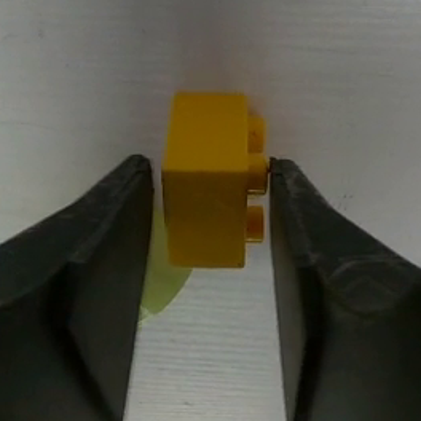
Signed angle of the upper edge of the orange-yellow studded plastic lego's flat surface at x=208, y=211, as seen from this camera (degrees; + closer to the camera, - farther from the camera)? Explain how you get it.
Normal (right, down, forward): x=-0.02, y=0.68, z=-0.73
Result: 43
